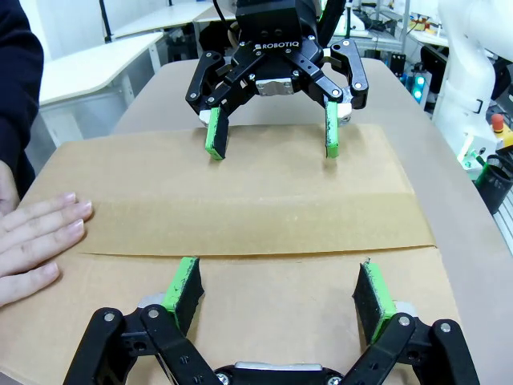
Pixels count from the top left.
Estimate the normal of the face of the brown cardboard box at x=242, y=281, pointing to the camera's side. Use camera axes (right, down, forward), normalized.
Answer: x=-0.08, y=-0.76, z=-0.64
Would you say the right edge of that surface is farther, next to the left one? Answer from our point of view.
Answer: no
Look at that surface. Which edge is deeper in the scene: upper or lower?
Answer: the upper edge
